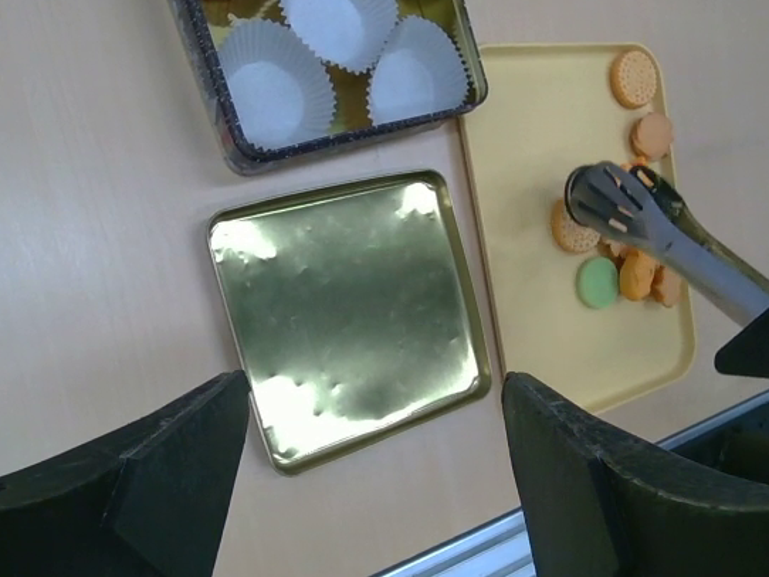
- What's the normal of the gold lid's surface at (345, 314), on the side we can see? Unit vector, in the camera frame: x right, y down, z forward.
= (0.42, -0.01, -0.91)
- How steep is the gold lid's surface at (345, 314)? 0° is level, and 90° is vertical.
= 0 degrees
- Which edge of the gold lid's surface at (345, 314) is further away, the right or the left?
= the right edge
